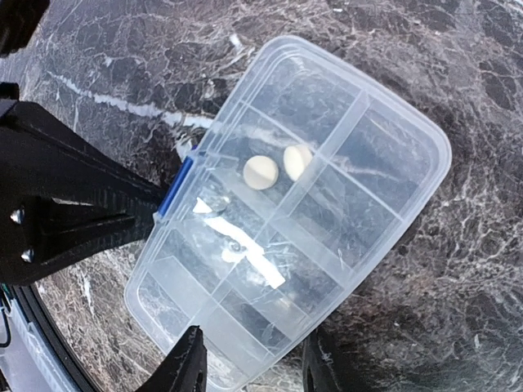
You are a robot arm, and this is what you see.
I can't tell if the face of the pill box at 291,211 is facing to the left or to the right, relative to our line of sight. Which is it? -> left
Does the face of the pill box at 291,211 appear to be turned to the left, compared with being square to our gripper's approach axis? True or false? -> true
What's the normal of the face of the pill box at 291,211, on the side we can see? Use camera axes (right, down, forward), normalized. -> x=-0.37, y=0.03, z=-0.93
